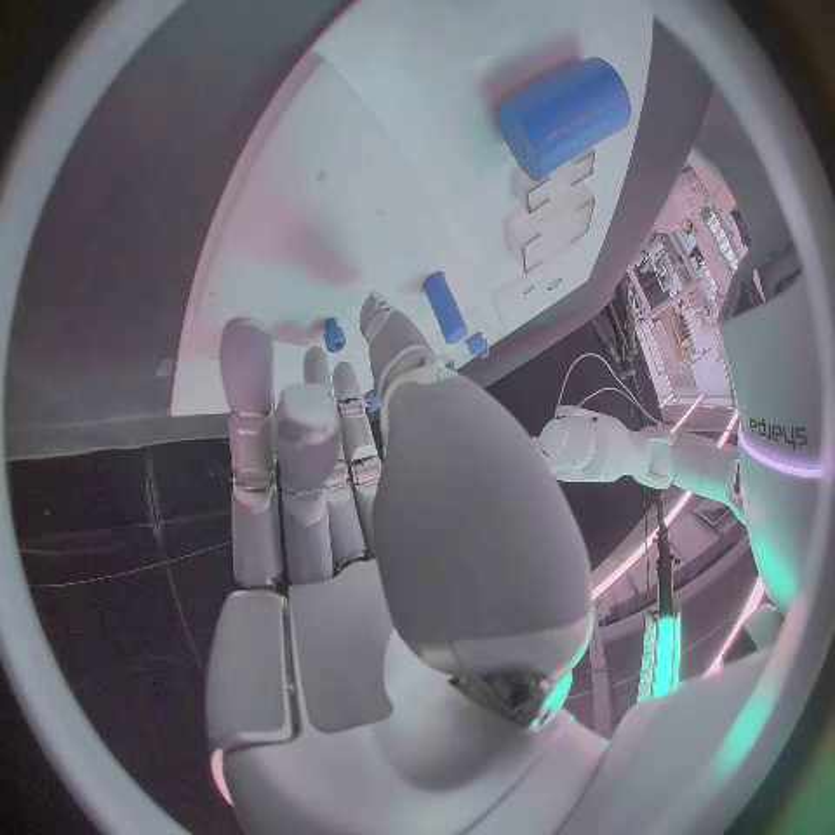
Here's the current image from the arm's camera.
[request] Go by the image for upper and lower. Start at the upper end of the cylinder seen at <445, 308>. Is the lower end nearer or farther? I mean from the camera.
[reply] nearer
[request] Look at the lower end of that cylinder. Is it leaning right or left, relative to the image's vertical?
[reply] right
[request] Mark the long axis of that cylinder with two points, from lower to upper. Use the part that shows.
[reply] <460, 341> and <430, 275>
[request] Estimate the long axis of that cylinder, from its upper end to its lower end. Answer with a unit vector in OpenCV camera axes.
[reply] x=0.39, y=0.90, z=-0.21
